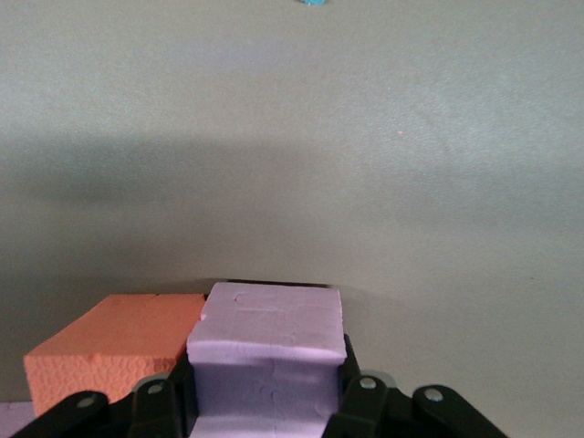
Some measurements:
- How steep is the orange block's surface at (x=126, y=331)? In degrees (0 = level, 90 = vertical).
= 87 deg.
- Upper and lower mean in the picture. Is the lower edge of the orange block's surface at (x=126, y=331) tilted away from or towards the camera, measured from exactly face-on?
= Towards.
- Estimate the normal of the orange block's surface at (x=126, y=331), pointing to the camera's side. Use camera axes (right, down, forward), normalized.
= (-0.04, -0.97, -0.24)
